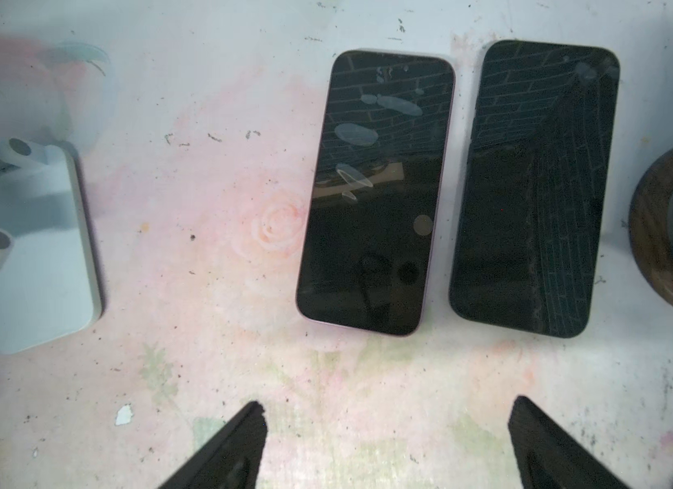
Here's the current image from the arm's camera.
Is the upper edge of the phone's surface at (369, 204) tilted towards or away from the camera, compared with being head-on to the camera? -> Away from the camera.
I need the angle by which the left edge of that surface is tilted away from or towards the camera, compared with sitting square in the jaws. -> 5 deg away from the camera.
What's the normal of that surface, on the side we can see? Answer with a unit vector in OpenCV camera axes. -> [-0.25, -0.09, -0.96]
